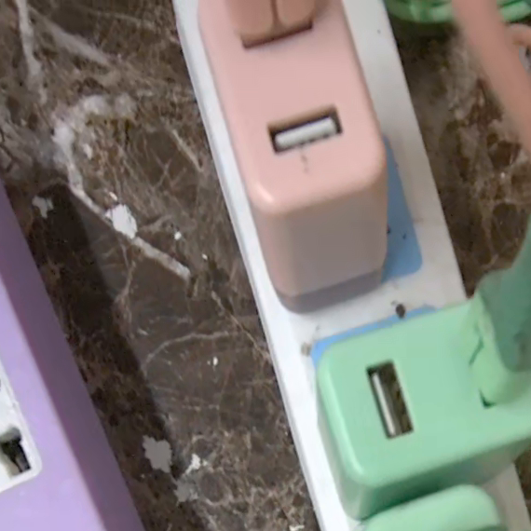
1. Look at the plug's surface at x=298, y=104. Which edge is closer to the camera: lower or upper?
the lower edge
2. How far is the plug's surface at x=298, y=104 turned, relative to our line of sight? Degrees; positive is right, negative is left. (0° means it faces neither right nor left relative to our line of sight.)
-6
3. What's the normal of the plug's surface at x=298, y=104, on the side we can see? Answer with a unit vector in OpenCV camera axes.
[-0.15, -0.38, -0.91]
